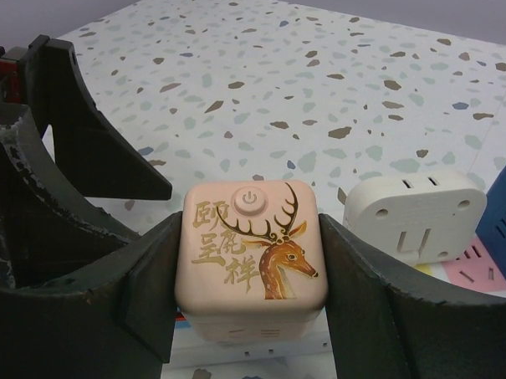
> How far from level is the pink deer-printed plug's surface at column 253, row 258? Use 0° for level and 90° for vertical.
10°
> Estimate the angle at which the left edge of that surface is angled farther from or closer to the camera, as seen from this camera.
0°
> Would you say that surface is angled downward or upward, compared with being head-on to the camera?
up
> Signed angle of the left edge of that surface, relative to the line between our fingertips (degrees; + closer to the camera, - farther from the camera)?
0
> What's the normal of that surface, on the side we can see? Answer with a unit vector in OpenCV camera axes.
(-0.01, -0.48, -0.88)
